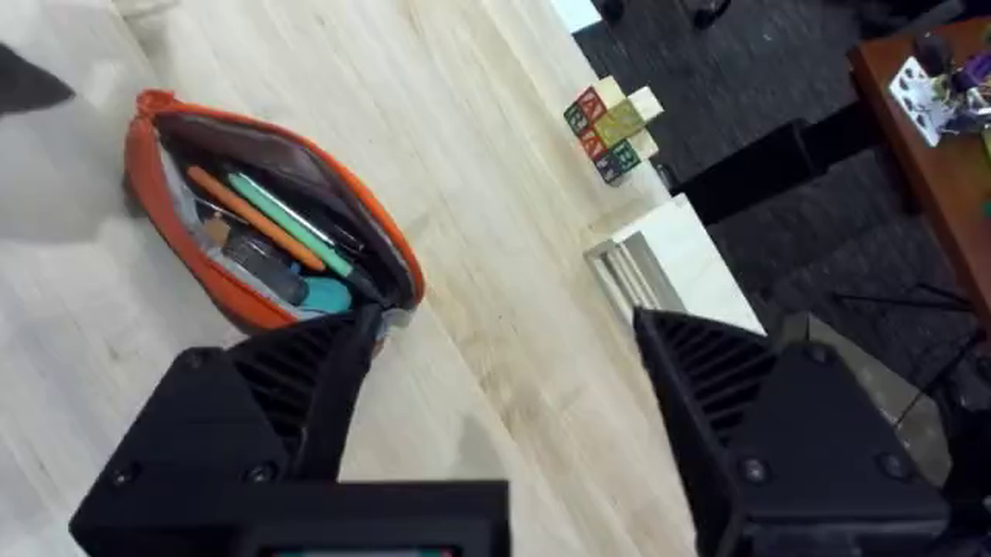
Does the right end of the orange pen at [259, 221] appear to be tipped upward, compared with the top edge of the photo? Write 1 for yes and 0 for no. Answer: 0
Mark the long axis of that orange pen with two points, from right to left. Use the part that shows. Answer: [323, 269] and [189, 167]
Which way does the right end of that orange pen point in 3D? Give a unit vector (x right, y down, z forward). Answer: (0.76, 0.62, 0.18)
